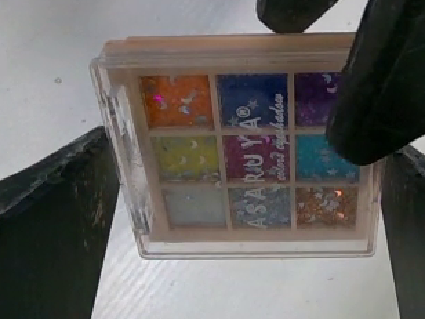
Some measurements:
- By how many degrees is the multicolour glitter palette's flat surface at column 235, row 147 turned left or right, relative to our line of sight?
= 4 degrees left
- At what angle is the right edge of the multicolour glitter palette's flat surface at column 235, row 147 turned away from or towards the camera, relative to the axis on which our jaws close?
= 1 degree away
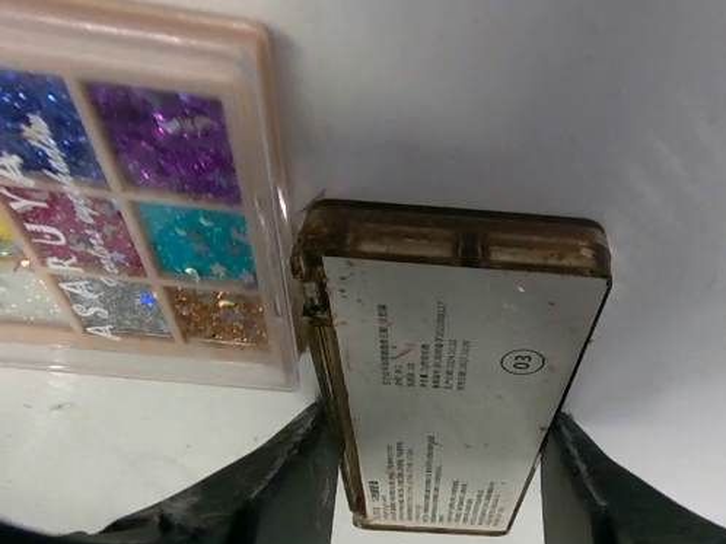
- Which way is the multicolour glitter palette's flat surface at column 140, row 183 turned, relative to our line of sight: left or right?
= left
